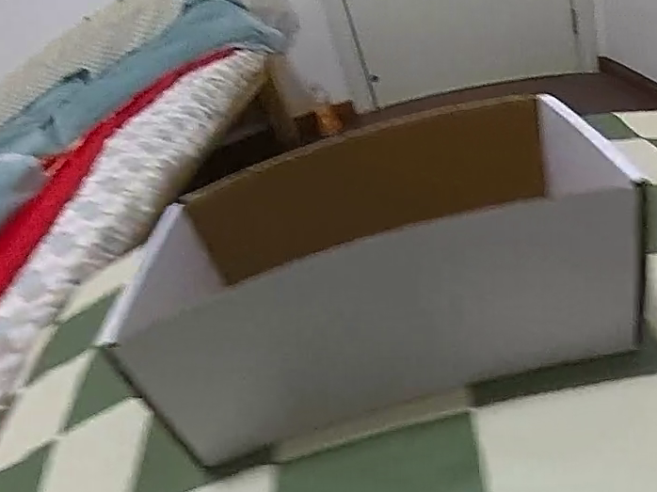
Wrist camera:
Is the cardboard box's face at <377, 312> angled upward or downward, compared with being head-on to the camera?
Downward.

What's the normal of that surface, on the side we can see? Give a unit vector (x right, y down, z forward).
[0.00, 0.46, -0.89]

